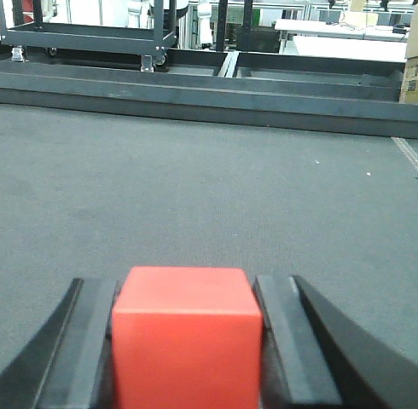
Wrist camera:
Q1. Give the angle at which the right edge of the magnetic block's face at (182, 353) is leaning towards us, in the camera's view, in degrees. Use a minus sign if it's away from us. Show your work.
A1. Normal (right, down, forward): [0.06, 0.18, -0.98]
Result: 0

